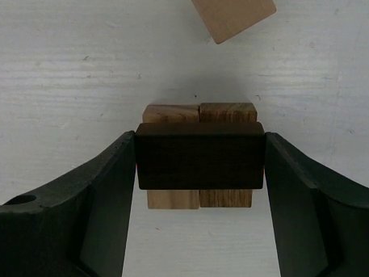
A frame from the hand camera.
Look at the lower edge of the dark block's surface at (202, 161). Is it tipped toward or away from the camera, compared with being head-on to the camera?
away
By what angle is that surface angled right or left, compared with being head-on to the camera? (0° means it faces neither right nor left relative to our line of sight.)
left by 1 deg
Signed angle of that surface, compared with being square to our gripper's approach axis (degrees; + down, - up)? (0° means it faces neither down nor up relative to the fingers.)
-31
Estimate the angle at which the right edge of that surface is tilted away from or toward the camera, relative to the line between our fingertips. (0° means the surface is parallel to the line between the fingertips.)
0 deg
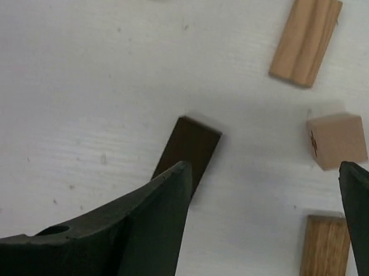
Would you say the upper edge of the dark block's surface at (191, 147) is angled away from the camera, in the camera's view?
no
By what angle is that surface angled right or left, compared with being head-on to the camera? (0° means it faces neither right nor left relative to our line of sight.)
left by 8 deg
